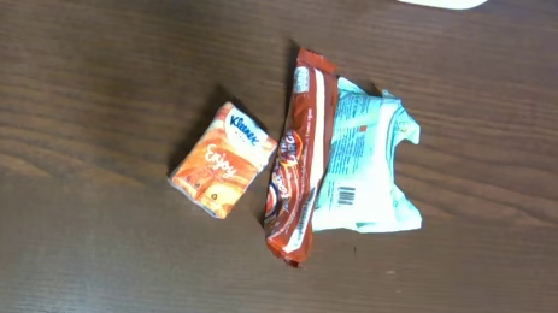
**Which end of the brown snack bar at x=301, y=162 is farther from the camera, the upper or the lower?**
The upper end.

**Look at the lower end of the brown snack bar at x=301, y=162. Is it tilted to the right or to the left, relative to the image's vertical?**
To the left.

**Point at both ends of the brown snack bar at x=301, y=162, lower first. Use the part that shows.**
x=281, y=264 and x=323, y=50

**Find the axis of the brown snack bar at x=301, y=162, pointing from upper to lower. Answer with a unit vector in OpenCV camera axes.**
(-0.17, 0.98, -0.14)

